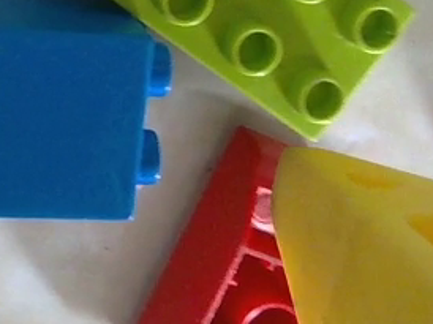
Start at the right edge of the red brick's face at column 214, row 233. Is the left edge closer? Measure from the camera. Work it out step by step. Normal (right, down, forward): (-0.83, -0.34, -0.45)
Result: No.
